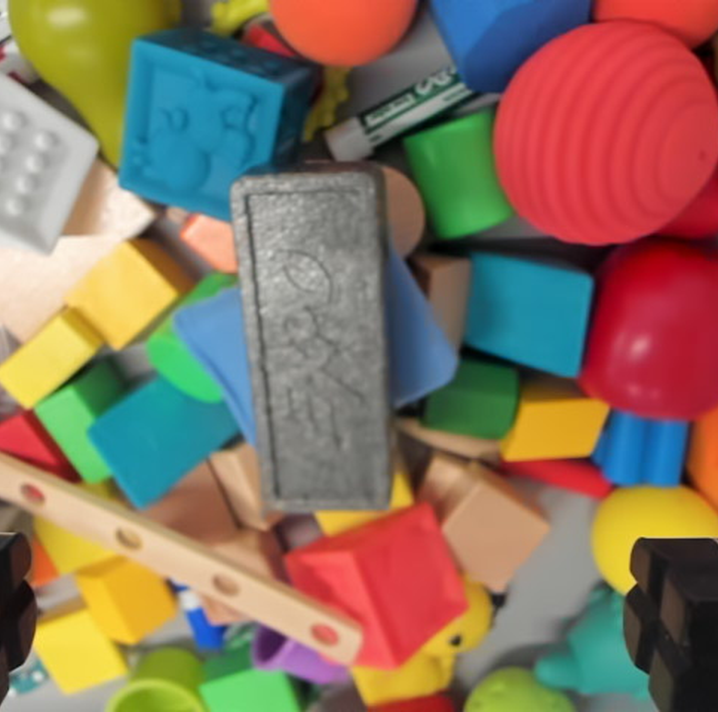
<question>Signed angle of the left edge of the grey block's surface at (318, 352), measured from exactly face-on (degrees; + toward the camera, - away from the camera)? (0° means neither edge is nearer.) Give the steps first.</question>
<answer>Normal (right, down, forward): [-0.10, 0.32, -0.94]
Result: -9</answer>
